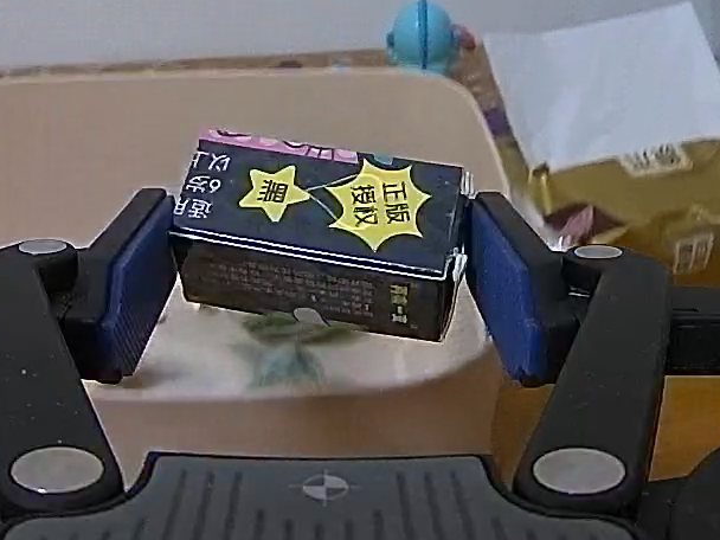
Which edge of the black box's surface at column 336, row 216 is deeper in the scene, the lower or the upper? upper
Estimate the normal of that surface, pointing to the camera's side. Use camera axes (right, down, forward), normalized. (0.03, -0.50, -0.87)
